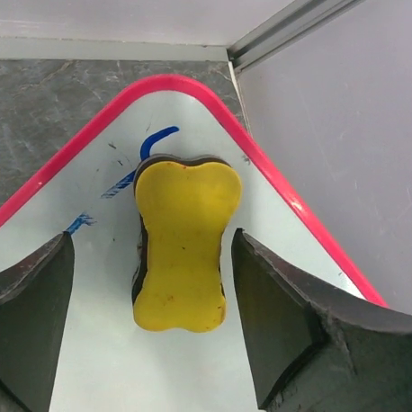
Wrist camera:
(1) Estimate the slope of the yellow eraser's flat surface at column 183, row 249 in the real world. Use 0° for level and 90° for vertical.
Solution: 37 deg.
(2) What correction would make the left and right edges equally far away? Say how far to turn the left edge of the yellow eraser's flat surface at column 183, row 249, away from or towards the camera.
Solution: Turn it 5 deg away from the camera.
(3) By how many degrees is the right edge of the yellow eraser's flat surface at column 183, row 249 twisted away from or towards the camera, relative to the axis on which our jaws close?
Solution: 1 deg away.
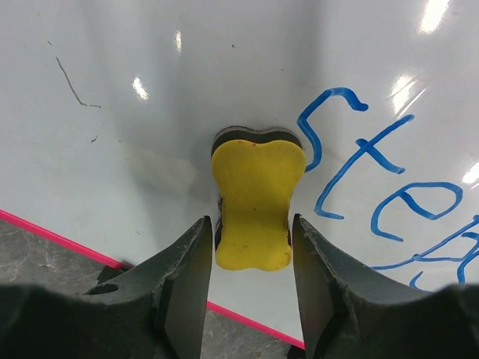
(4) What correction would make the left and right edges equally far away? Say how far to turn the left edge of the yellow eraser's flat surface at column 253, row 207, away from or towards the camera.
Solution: Turn it 1 deg towards the camera.
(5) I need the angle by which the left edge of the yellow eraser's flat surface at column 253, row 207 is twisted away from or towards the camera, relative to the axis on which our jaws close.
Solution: 0 deg.
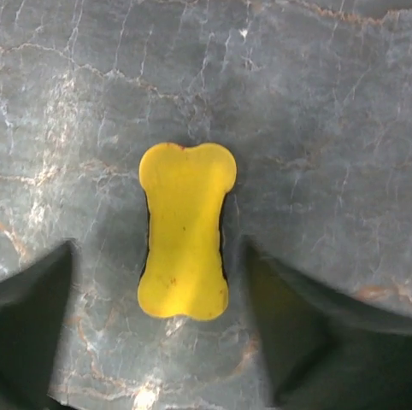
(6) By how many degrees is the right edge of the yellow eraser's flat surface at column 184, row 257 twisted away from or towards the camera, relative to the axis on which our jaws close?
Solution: 5 deg towards.
